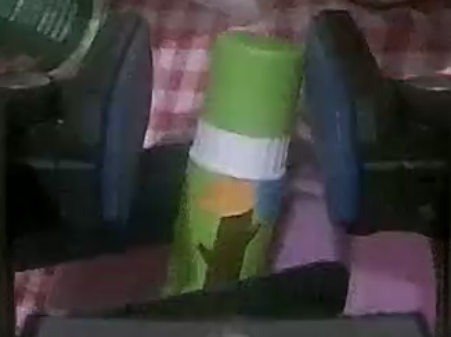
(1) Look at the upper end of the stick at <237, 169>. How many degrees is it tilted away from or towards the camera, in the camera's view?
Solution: 3° towards
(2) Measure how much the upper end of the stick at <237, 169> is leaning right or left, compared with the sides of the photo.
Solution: 13° right
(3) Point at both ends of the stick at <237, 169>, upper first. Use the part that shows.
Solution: <269, 32> and <203, 305>
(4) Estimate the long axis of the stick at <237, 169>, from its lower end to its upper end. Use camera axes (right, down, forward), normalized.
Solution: (0.23, -0.97, -0.05)
